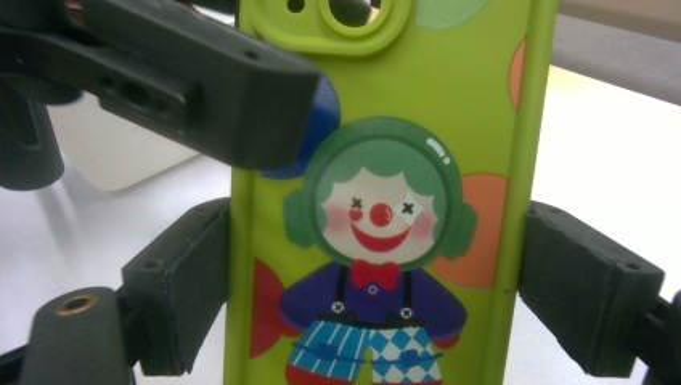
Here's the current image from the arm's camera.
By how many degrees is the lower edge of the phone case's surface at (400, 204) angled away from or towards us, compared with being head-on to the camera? 10° away
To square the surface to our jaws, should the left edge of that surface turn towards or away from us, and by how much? turn it 2° towards us
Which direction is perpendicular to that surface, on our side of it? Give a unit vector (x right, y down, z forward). (-0.02, 0.14, -0.99)
